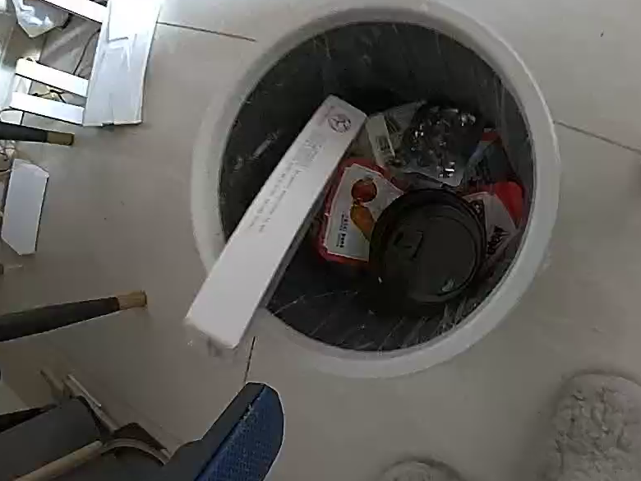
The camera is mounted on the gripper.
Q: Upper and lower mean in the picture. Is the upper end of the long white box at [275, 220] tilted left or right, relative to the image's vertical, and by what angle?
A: 31° right
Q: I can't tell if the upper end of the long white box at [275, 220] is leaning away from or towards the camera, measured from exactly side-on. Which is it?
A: Away from the camera
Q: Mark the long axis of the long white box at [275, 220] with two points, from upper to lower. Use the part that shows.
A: [351, 103] and [208, 341]
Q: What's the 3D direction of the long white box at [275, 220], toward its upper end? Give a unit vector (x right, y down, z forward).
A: x=0.43, y=-0.78, z=0.45
